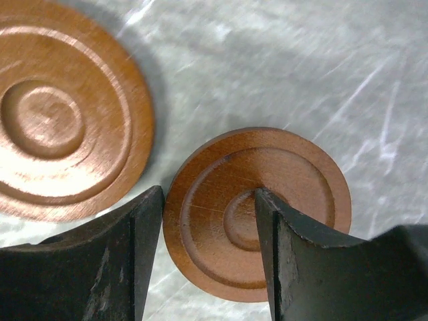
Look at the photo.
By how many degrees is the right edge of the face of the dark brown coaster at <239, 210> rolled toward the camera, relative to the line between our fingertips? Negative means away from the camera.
-4
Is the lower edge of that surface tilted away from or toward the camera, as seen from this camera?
away from the camera
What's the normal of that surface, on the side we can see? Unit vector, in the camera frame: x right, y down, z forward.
[0.06, 0.24, -0.97]
